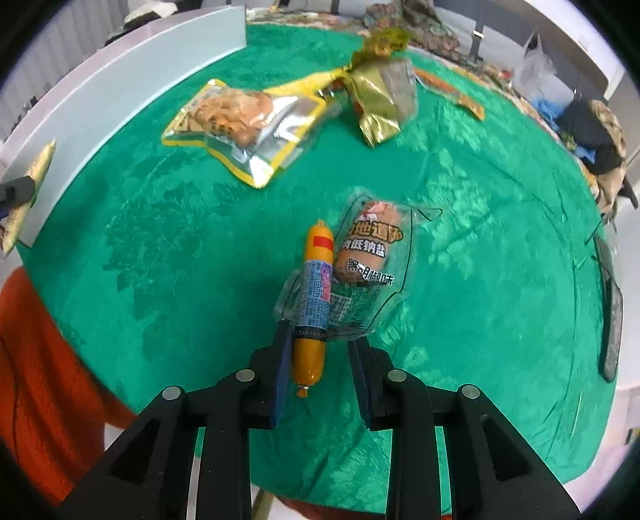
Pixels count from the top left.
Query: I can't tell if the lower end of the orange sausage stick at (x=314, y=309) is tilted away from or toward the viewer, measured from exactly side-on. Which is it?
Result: Toward the viewer.
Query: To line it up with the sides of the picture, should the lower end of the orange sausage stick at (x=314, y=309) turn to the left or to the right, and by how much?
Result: Turn it 5 degrees to the right.
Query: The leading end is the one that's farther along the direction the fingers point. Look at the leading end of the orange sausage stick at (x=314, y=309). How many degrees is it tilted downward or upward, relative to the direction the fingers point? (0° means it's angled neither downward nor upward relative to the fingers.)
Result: 51 degrees upward.
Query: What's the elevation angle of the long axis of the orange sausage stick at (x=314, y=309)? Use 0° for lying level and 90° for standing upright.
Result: 2 degrees.
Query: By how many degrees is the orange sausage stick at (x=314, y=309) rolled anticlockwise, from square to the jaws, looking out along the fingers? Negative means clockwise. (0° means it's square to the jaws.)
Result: -6
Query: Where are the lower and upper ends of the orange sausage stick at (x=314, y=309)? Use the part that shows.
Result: (x=306, y=397) and (x=321, y=220)
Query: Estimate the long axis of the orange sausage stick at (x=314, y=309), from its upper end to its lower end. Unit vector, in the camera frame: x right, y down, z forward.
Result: (-0.07, 0.90, -0.43)
